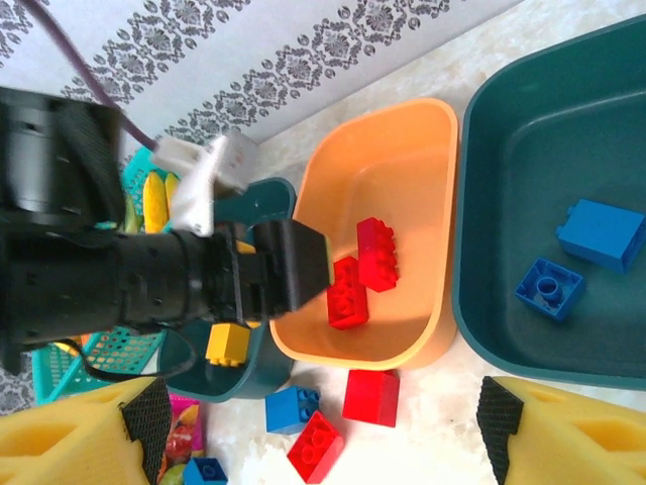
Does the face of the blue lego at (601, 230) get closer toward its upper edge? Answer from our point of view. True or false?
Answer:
false
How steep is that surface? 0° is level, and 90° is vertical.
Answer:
1°
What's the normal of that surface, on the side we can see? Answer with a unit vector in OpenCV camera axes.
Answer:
x=-0.59, y=-0.41, z=-0.69
